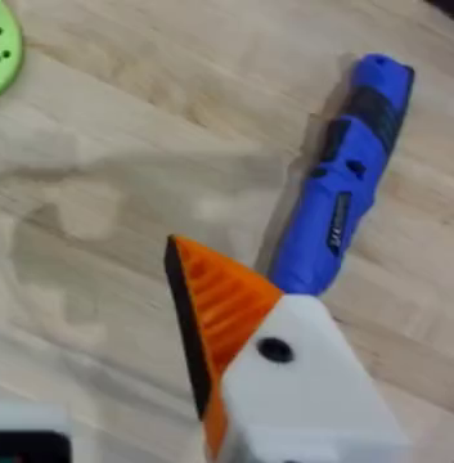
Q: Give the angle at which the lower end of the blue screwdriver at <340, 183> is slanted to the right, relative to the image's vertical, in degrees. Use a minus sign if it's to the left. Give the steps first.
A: Ends: lower <289, 293>; upper <398, 57>
Result: -25
